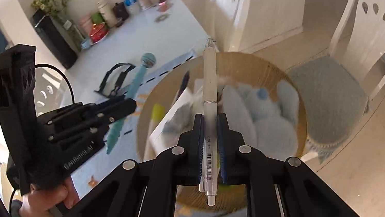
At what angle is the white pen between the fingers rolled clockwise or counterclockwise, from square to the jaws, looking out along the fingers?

0°

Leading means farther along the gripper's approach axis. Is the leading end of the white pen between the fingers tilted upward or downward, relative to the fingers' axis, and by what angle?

Up by 56°

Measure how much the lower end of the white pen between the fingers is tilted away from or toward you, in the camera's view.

Toward by 4°

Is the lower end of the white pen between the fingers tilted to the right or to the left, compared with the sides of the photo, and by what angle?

0°

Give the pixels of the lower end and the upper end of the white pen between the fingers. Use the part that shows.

(210, 205) and (210, 38)

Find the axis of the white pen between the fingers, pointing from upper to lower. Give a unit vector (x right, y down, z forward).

x=-0.02, y=0.99, z=-0.14

